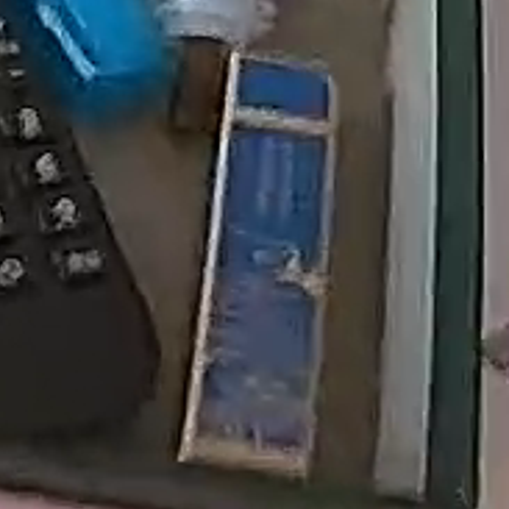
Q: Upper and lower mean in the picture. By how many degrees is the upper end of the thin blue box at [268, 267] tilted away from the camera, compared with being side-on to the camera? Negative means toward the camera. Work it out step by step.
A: Ends: upper [286, 58]; lower [244, 474]
Axis, lower to upper (right, down, forward): [0.07, -0.83, 0.55]
Result: 34
